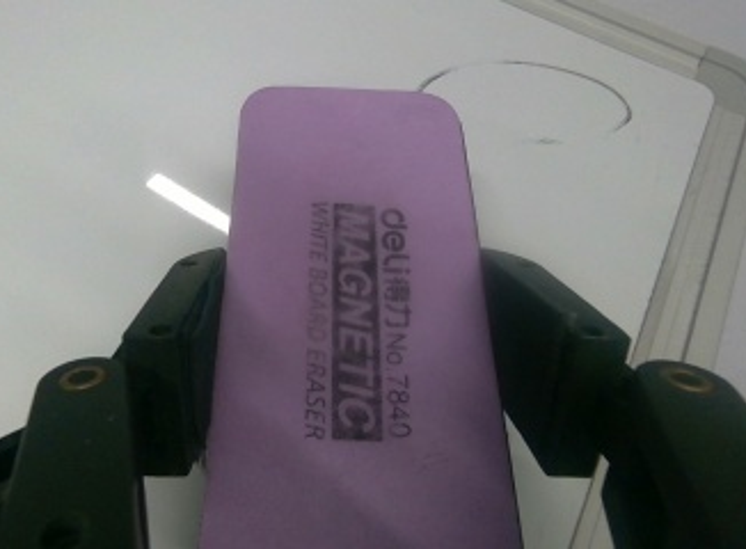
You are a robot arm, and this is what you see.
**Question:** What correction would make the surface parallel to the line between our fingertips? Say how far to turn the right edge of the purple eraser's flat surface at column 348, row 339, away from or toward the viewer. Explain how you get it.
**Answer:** Normal (right, down, forward): [0.11, -0.43, -0.90]
Line between the fingertips: [0.99, 0.01, 0.13]
Result: turn it 1° away from the viewer

